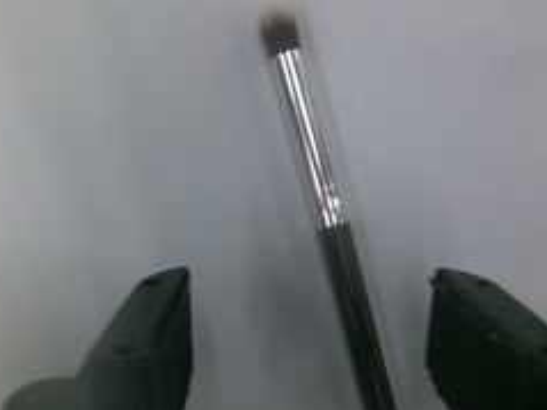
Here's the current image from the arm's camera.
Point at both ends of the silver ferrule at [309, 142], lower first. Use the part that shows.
[333, 226] and [282, 53]
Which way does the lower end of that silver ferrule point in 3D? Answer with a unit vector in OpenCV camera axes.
(0.30, 0.95, -0.01)
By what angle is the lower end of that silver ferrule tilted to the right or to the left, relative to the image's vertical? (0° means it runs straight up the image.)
To the right by 16 degrees
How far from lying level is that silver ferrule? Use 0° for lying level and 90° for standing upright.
0 degrees
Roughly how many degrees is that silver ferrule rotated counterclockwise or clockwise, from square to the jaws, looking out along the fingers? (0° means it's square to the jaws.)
Counterclockwise by 18 degrees
